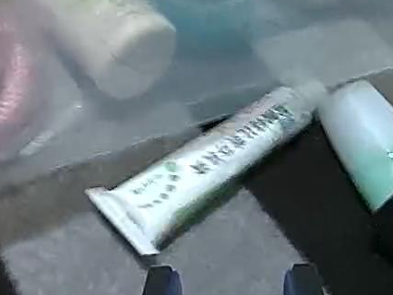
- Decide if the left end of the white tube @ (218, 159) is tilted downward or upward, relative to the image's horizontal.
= down
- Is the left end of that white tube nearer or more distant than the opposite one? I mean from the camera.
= nearer
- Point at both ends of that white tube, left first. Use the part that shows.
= (114, 234) and (322, 85)
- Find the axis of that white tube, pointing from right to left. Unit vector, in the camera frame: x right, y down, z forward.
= [-0.73, 0.50, -0.47]
